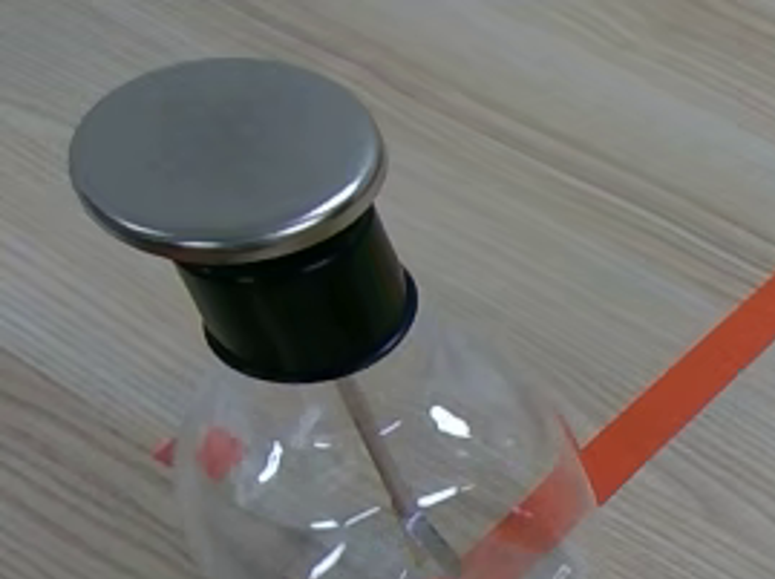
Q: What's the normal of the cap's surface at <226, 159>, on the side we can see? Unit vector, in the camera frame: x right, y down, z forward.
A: x=-0.23, y=-0.72, z=-0.65
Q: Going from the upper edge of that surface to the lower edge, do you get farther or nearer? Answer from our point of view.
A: nearer
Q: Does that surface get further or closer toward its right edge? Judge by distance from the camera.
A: closer
